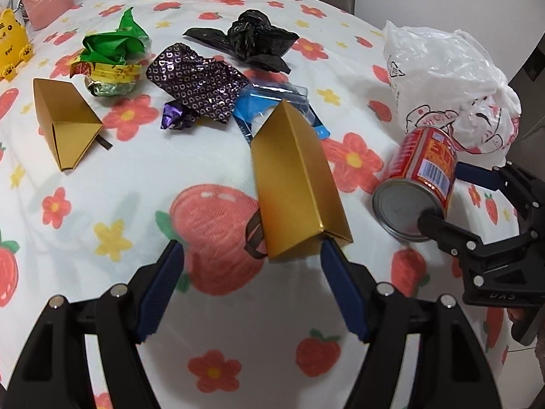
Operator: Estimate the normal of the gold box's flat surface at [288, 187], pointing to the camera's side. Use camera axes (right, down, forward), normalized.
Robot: [-0.79, -0.14, -0.59]
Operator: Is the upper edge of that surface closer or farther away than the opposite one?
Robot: farther away
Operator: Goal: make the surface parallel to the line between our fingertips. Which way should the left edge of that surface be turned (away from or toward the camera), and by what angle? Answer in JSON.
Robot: {"turn": "toward", "degrees": 58}
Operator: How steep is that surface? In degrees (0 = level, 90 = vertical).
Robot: 65°
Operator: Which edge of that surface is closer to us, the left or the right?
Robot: right
